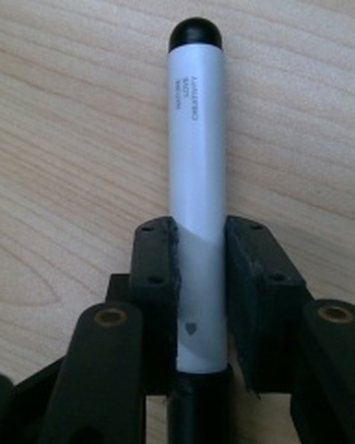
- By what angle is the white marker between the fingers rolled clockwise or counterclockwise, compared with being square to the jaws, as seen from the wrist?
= 2° counterclockwise.
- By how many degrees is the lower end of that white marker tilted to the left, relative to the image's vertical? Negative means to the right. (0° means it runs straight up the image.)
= -1
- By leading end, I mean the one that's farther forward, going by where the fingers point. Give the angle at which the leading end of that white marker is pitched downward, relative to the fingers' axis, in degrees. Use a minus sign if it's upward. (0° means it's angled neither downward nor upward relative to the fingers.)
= -73
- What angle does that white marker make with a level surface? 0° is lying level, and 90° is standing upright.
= 4°.
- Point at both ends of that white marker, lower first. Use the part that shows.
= <203, 372> and <194, 19>
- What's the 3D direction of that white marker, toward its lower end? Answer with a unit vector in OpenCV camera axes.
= [0.03, 1.00, 0.01]
